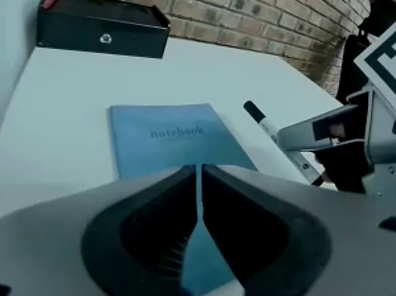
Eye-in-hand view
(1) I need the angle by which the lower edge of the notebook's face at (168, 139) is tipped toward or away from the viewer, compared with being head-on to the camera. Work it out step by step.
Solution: Normal (right, down, forward): x=0.32, y=-0.62, z=-0.71
Result: toward by 42°
